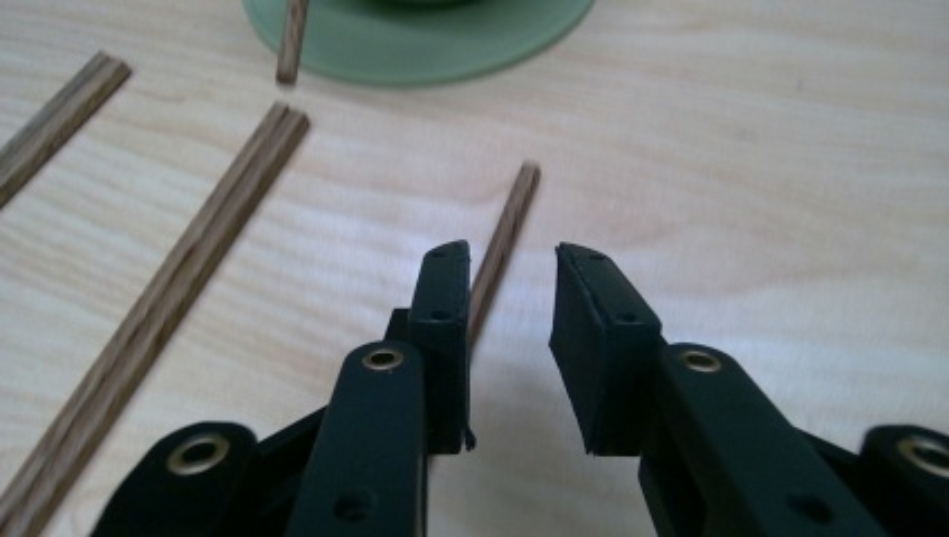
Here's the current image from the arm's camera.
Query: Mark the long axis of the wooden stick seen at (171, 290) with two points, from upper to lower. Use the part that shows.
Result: (294, 109) and (2, 533)
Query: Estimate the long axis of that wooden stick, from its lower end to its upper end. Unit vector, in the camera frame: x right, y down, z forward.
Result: [0.35, -0.85, 0.39]
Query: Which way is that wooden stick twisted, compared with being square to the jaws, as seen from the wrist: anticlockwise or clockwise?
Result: Clockwise
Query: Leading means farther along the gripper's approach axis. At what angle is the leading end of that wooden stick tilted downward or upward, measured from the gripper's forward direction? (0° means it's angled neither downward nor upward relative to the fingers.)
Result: Upward by 48°
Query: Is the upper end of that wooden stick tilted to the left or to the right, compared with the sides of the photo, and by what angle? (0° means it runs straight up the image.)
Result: To the right by 34°
